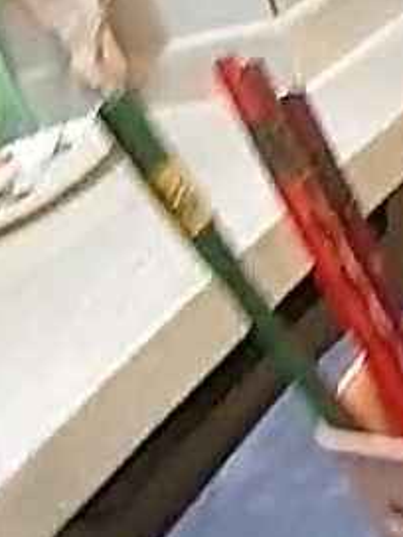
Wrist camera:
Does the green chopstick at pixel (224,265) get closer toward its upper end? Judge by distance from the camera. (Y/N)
Y
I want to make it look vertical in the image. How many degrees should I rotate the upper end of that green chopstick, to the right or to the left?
Turn it 35 deg to the right.
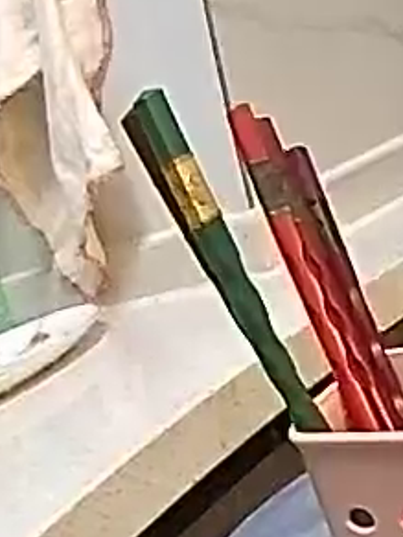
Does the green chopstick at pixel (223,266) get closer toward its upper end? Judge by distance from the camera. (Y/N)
Y
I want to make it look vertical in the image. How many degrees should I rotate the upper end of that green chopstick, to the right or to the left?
Turn it 28 deg to the right.
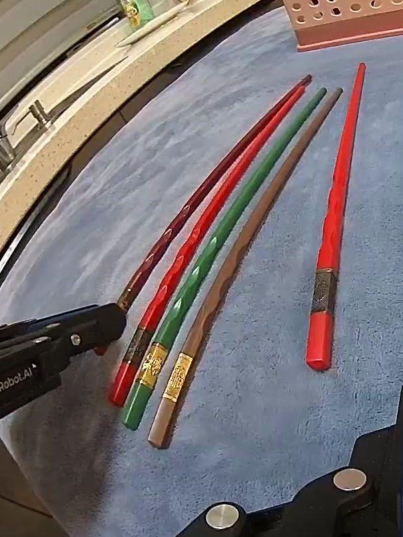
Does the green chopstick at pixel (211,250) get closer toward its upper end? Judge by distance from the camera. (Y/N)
N
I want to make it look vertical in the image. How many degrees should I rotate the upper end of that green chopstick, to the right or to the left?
Turn it 30 deg to the left.
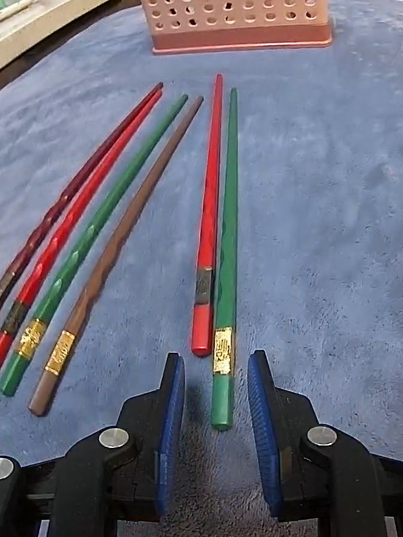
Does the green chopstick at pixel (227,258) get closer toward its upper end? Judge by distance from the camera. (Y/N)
N
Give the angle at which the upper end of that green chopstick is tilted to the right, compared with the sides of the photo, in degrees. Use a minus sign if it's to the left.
2
